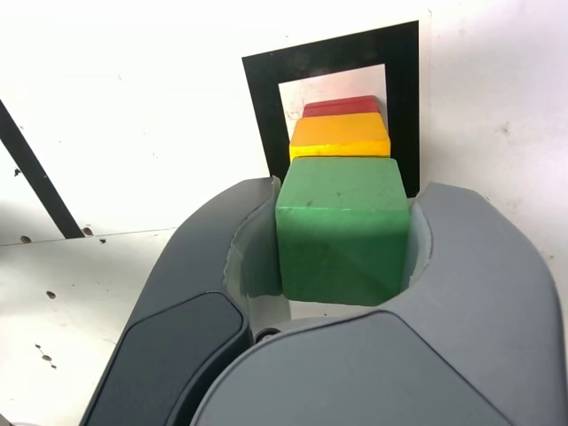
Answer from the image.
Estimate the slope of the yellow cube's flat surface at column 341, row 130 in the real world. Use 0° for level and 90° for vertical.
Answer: 90 degrees
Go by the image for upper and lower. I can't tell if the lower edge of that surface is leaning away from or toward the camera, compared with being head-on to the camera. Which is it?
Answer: toward the camera
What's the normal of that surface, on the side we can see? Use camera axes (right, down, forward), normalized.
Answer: x=-0.12, y=-0.85, z=-0.52
